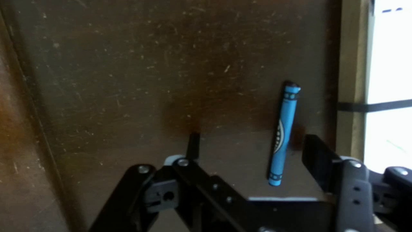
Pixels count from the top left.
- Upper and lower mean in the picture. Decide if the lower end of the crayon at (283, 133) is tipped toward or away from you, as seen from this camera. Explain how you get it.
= Ends: lower (274, 186); upper (292, 82)
Axis, upper to lower (right, down, forward): (-0.06, 0.95, 0.32)
Result: away
